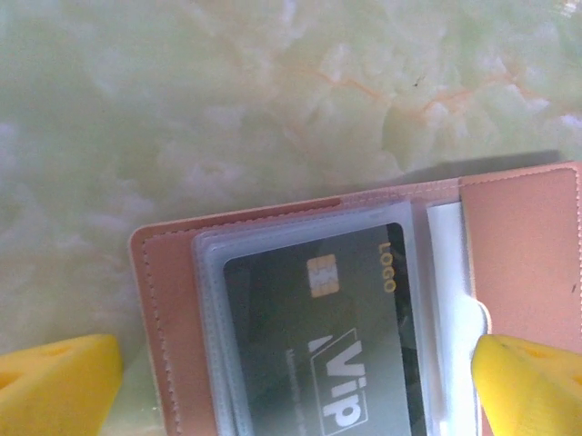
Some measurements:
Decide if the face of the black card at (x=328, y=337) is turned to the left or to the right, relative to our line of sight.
Right
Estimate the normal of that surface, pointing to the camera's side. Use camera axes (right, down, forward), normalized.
[0.31, 0.06, -0.95]
